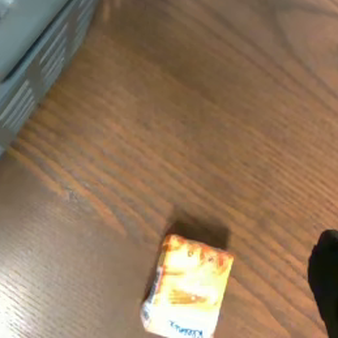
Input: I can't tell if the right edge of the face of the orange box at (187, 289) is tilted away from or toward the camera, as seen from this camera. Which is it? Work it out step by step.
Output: Normal (right, down, forward): x=0.19, y=-0.04, z=-0.98
Result: away from the camera
